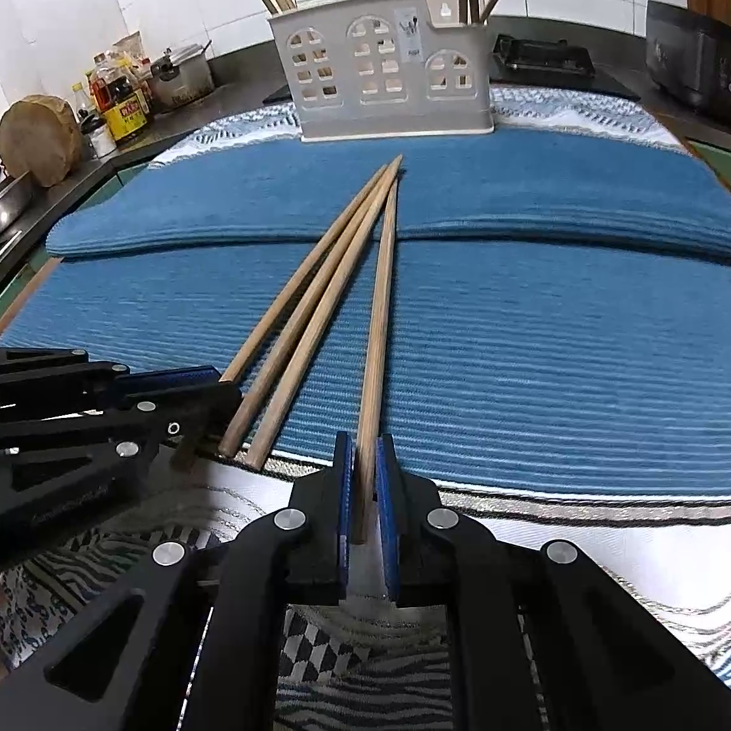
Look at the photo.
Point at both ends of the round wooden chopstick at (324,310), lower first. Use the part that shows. (252,467) and (402,156)
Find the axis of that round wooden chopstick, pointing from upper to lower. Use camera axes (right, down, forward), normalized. [-0.30, 0.82, -0.49]
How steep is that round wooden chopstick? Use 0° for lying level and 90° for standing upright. 4 deg
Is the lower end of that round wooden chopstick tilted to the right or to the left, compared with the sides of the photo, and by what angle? to the left by 26 deg
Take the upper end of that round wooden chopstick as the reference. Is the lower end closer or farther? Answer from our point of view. closer
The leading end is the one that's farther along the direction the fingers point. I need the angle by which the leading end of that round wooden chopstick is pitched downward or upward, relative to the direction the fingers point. upward by 42 deg
